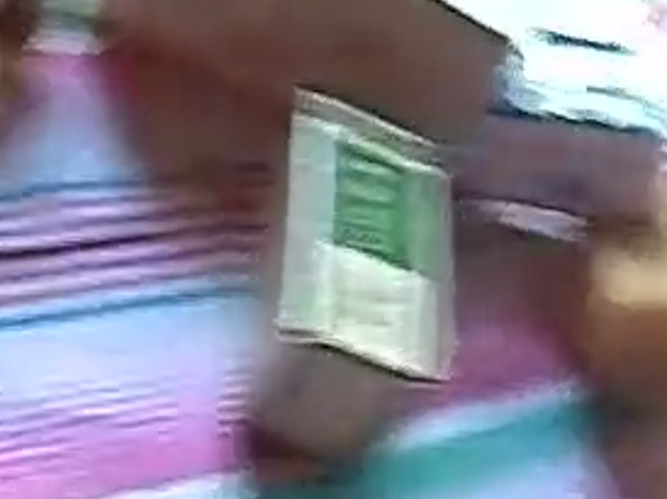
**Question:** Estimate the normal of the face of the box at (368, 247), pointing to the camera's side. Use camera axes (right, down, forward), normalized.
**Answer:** (0.44, -0.64, -0.63)

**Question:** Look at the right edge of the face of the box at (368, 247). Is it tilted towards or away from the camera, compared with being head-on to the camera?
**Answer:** away from the camera

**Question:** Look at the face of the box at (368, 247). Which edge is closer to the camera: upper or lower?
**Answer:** the lower edge

